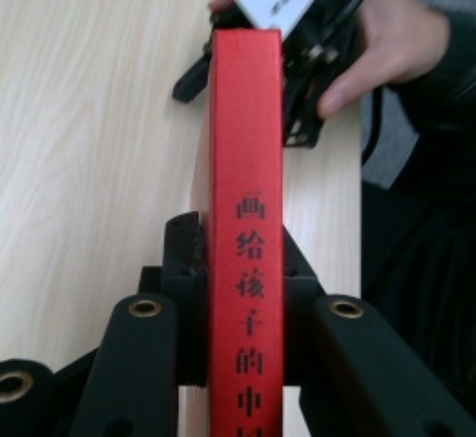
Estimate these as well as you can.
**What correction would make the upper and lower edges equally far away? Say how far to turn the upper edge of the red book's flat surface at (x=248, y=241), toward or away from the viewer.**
Turn it toward the viewer by 2°.

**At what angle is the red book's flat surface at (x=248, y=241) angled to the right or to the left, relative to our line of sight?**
To the right by 10°.

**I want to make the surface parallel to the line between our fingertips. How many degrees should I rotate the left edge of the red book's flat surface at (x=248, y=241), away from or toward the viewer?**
Turn it away from the viewer by 1°.

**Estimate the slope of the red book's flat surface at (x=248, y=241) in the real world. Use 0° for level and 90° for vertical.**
16°.

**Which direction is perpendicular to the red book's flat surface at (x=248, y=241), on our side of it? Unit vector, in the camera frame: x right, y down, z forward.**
[0.15, -0.10, -0.98]

